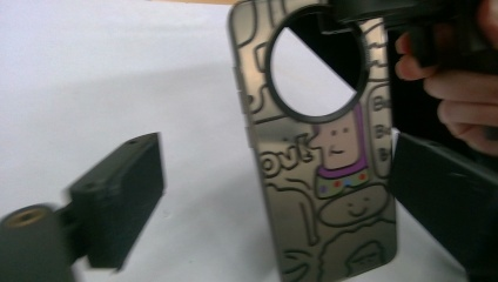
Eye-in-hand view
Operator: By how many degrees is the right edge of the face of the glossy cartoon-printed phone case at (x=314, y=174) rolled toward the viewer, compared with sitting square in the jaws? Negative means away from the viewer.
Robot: -11
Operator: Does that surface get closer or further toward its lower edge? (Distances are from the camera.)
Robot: further
